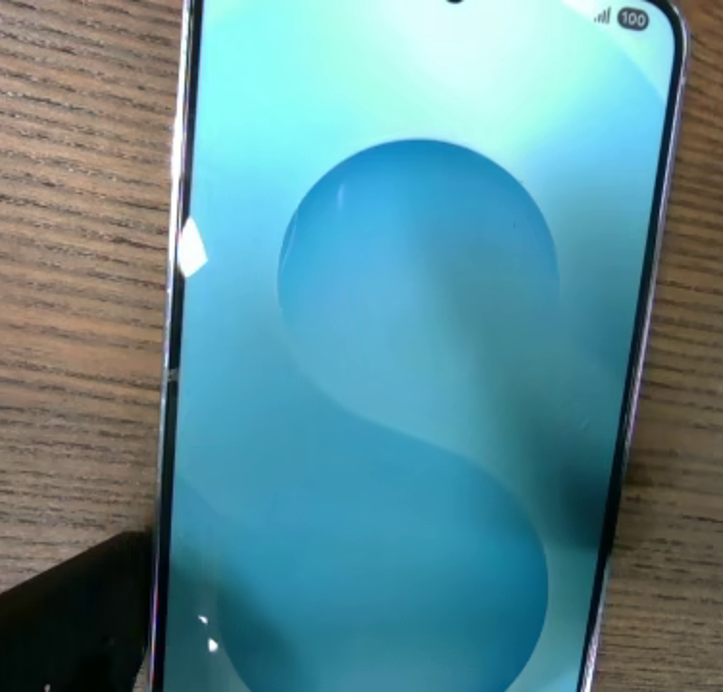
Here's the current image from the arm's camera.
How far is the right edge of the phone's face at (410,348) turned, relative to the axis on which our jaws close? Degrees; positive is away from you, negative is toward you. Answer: 8
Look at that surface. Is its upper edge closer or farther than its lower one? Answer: Closer
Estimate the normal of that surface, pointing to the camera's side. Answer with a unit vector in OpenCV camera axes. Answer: (-0.03, 0.20, -0.98)
